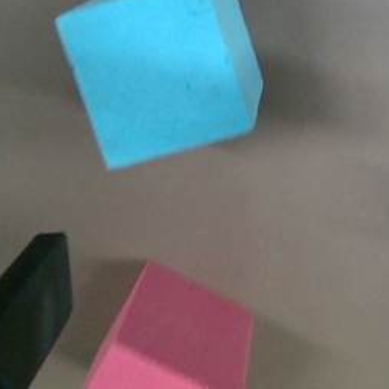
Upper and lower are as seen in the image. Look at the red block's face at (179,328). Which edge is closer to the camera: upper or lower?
lower
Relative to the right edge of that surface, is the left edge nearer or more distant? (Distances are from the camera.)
nearer
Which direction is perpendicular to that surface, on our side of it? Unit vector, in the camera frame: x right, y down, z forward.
x=0.43, y=-0.74, z=-0.51
